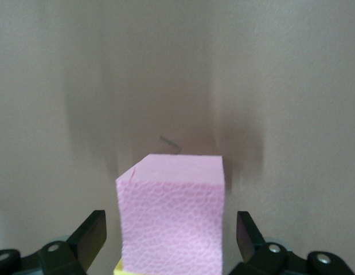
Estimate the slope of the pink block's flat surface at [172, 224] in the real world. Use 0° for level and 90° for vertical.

2 degrees.

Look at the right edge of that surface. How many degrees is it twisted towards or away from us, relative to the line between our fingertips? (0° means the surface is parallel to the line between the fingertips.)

Towards us by 7 degrees.

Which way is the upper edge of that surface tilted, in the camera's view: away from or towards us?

Towards us.

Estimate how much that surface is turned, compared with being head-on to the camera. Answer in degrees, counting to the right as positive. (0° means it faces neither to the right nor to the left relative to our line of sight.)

-11

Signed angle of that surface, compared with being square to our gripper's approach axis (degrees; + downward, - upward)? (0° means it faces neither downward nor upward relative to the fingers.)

4

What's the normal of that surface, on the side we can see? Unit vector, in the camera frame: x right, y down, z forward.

[-0.16, 0.15, -0.98]

